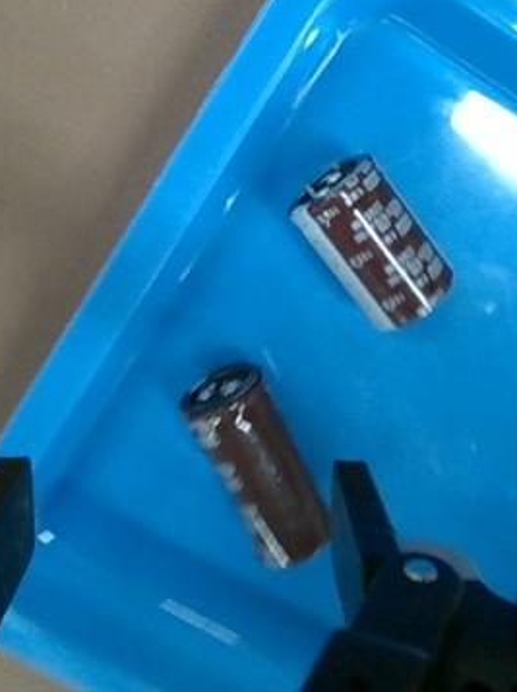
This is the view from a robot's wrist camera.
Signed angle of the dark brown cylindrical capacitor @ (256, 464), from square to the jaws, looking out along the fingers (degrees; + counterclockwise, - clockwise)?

25

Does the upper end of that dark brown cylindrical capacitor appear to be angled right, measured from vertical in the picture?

no

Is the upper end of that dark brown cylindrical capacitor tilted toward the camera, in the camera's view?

yes

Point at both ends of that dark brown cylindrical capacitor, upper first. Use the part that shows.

(209, 376) and (307, 558)

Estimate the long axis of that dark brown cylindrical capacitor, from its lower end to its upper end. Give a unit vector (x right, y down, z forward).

[-0.43, -0.83, -0.34]

